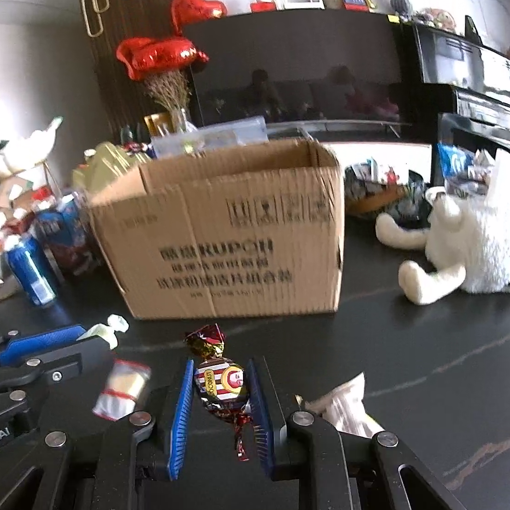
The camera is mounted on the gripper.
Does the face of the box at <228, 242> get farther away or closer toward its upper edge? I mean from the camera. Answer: closer
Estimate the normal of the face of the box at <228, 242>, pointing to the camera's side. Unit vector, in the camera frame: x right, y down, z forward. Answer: (-0.04, 0.56, -0.83)
